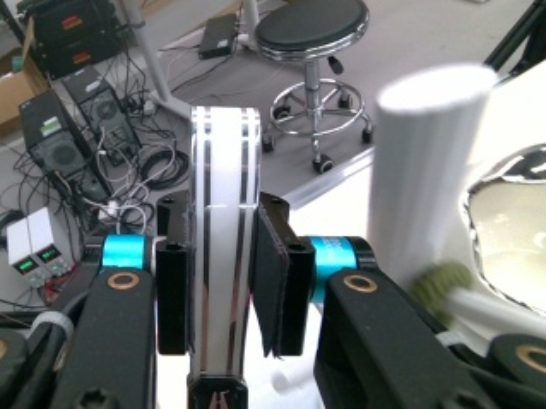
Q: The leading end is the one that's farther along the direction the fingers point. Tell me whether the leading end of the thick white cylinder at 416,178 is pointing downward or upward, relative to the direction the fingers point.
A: Downward.
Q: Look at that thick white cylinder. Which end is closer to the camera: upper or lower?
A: The upper end.
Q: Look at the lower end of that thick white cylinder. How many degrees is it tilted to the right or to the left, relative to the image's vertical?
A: 11° to the left.
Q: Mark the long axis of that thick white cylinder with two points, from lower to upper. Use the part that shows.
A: 396,284 and 438,64
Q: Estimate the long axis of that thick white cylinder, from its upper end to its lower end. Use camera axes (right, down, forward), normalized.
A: x=0.10, y=0.72, z=0.69
